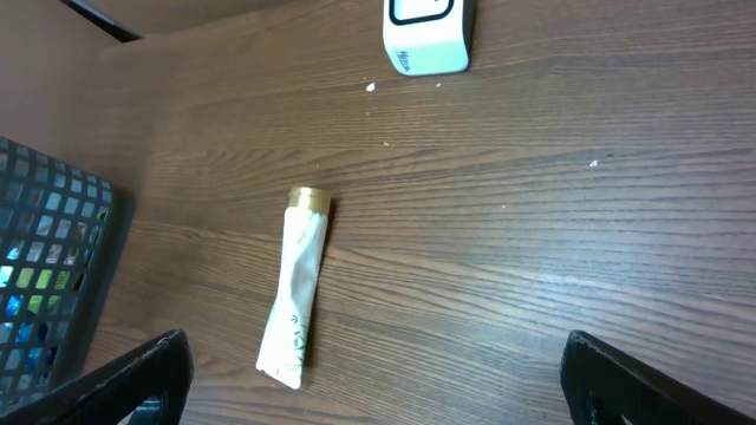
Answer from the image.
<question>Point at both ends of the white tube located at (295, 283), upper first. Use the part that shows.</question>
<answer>(312, 188) and (277, 387)</answer>
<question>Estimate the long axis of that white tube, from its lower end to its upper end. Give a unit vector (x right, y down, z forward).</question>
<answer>(0.16, -0.98, 0.10)</answer>
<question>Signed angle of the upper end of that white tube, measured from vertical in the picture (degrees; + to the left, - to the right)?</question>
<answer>-10</answer>
